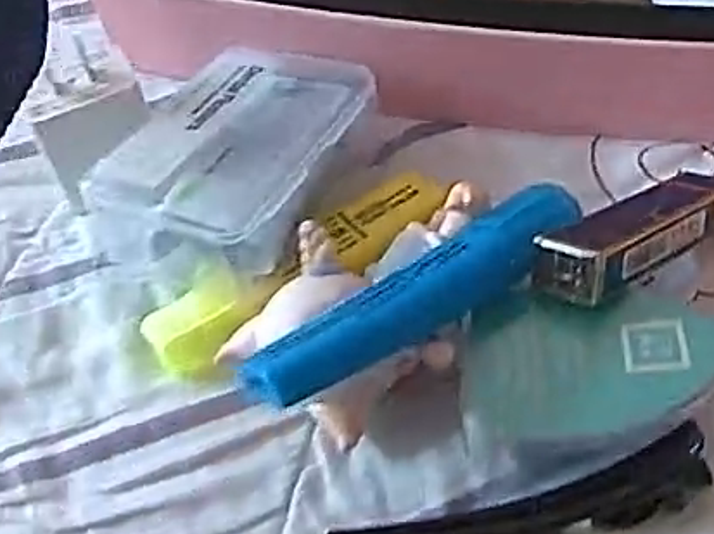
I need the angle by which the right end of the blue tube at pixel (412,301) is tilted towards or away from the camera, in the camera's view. 24 deg away from the camera.
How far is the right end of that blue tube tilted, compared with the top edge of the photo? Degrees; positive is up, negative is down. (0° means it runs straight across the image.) 32
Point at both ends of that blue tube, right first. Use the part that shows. (571,196) and (248,396)
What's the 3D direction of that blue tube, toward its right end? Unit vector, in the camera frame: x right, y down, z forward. [0.79, -0.49, 0.38]
